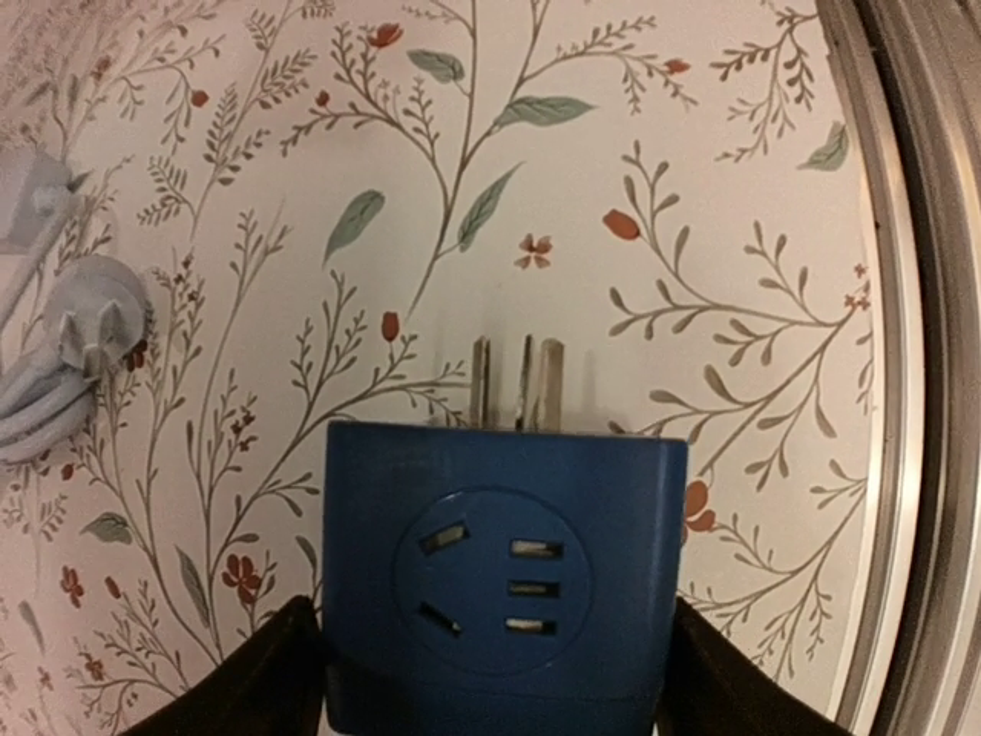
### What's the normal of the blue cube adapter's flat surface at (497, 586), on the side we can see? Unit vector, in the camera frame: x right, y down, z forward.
x=-0.15, y=-0.11, z=-0.98

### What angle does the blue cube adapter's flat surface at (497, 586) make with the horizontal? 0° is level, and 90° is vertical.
0°

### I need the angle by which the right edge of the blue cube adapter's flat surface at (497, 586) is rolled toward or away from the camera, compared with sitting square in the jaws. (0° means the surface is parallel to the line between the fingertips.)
9° toward the camera

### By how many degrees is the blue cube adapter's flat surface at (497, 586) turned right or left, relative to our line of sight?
8° left

